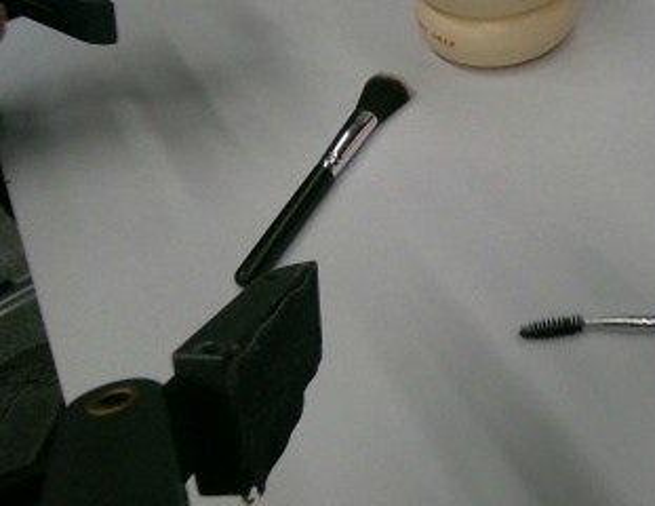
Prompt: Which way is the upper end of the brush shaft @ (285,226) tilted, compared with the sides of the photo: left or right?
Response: Right.

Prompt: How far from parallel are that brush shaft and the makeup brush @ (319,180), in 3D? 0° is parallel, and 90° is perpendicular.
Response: 3 degrees.

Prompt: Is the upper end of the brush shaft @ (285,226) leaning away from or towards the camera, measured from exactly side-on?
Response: Away.

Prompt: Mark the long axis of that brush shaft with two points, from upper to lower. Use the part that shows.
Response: (327,171) and (242,284)

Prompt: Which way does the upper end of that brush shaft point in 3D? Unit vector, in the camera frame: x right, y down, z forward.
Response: x=0.54, y=-0.80, z=0.25

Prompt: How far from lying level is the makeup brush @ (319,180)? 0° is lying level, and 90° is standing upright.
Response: 0 degrees.

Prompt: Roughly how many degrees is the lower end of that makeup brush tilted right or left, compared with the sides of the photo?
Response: Left by 36 degrees.

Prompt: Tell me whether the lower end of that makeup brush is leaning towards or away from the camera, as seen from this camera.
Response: Towards.

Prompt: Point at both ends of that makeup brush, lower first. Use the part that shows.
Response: (243,286) and (395,77)

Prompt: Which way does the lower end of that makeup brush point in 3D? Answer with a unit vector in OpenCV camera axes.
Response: x=-0.51, y=0.80, z=-0.30

